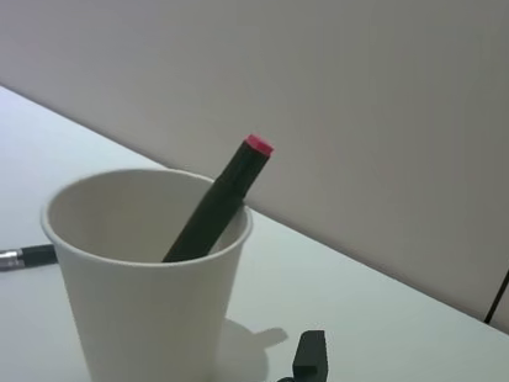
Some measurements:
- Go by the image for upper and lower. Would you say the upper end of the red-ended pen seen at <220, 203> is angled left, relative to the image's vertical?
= no
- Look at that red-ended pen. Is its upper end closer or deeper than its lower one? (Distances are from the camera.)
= closer
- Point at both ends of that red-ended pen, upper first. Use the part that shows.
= <262, 141> and <176, 268>
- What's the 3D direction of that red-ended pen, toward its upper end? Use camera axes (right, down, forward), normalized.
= x=0.55, y=-0.82, z=-0.15
